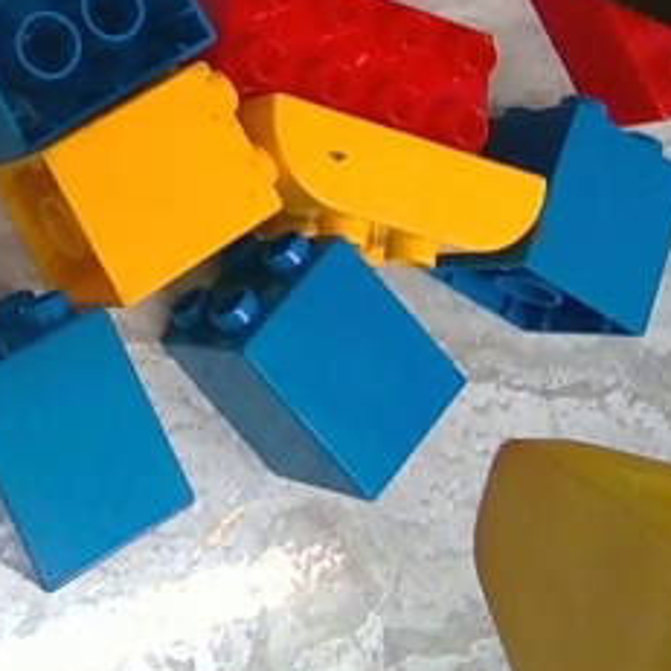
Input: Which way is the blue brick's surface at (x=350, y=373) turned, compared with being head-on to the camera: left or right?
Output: Right.
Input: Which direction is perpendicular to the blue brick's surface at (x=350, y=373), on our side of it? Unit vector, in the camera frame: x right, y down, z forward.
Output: (0.56, 0.02, -0.83)
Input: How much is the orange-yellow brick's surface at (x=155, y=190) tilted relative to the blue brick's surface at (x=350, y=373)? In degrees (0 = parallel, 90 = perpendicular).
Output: 2 deg.
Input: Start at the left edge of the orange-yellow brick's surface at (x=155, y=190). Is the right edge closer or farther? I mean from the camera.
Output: Farther.
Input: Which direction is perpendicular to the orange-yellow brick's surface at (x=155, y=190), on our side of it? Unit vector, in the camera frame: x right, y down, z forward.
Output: (0.57, -0.01, -0.82)
